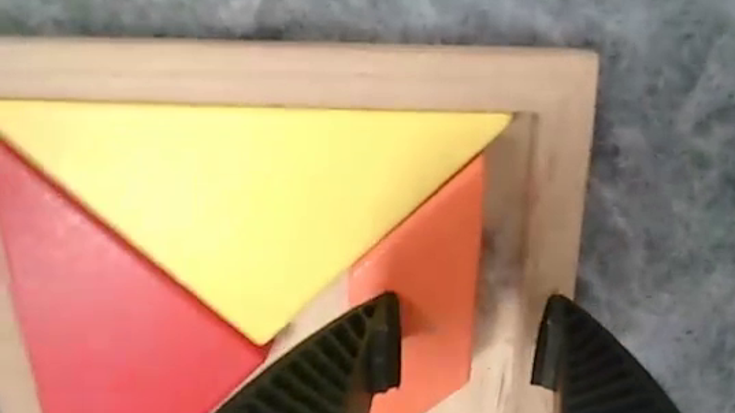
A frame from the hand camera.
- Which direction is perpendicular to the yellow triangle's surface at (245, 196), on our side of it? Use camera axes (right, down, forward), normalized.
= x=-0.10, y=0.35, z=-0.93
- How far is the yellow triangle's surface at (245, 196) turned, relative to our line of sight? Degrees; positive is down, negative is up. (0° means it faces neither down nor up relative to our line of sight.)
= 21
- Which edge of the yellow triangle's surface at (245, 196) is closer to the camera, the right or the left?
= Right.
